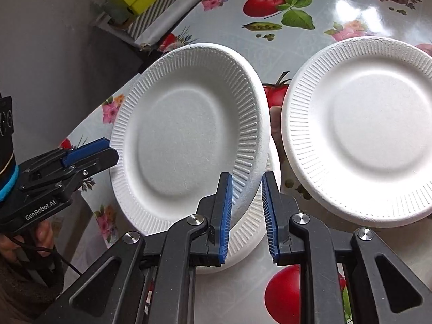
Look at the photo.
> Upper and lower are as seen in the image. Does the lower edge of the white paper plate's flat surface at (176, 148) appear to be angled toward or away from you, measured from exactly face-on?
toward me
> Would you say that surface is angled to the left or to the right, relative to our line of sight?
to the left
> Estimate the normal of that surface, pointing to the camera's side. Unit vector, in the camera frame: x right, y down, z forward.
(-0.48, -0.12, -0.87)
